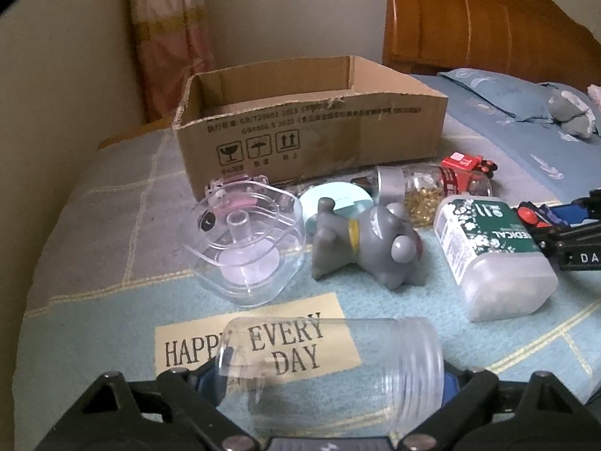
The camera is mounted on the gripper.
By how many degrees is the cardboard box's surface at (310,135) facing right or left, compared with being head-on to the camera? 19 deg right
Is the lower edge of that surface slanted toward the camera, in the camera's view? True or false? false
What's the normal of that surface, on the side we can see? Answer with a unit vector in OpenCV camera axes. x=0.29, y=0.62, z=-0.73
